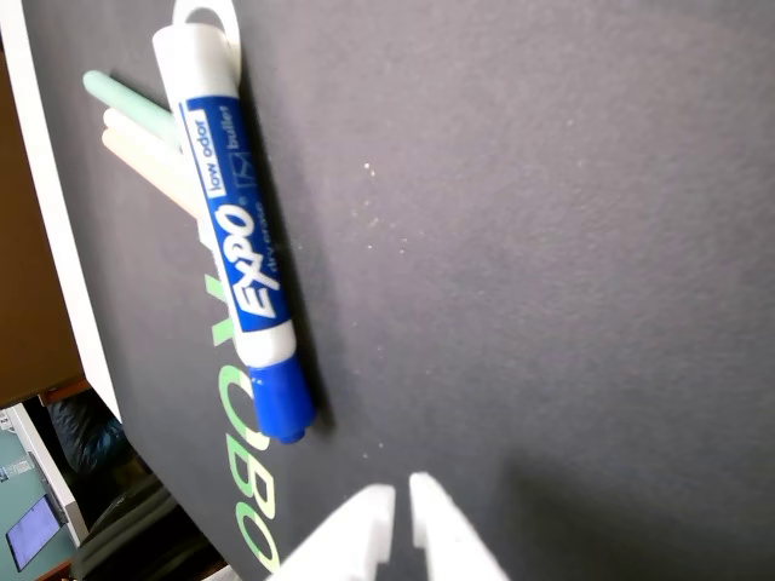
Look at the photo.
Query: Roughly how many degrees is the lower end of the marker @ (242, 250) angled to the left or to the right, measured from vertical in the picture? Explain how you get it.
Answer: Ends: lower (292, 442); upper (184, 24)
Result: 14° right.
